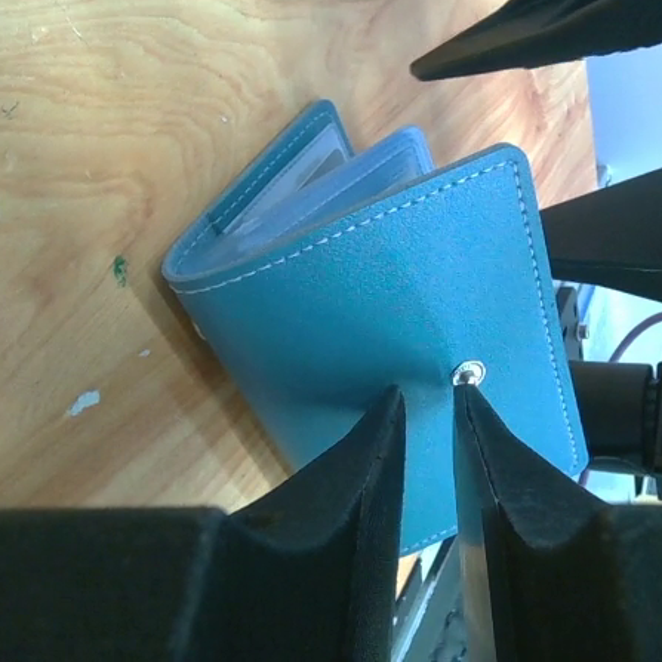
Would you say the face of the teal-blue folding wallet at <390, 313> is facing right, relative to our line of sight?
Yes.

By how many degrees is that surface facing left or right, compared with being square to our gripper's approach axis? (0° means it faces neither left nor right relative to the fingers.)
17 degrees right.

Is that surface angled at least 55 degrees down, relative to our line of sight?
No.

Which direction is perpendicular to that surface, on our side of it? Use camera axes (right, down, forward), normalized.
x=0.14, y=0.52, z=-0.84

